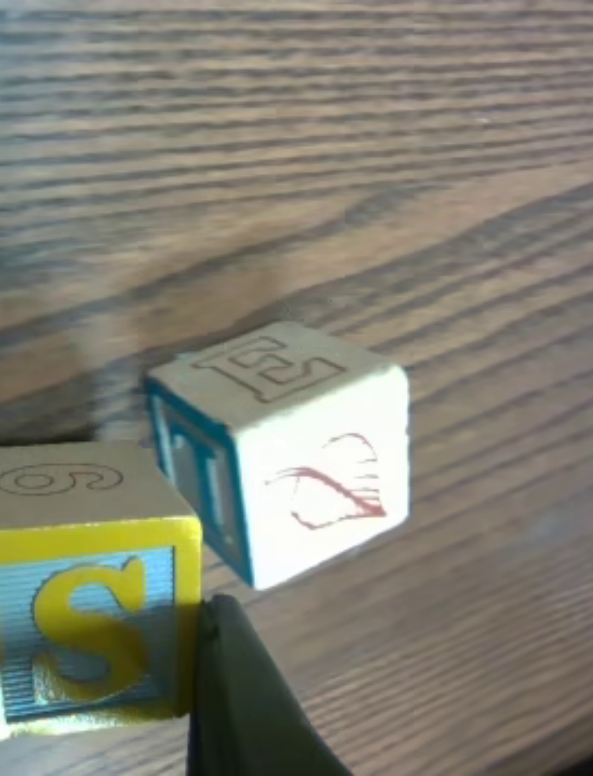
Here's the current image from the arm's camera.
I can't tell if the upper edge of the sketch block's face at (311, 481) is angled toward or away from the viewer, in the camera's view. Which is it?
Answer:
Toward.
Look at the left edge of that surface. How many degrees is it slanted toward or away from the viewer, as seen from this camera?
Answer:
Toward by 35 degrees.
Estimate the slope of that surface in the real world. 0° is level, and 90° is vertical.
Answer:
11 degrees.
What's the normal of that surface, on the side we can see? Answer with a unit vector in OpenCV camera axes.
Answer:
x=0.54, y=0.18, z=-0.82
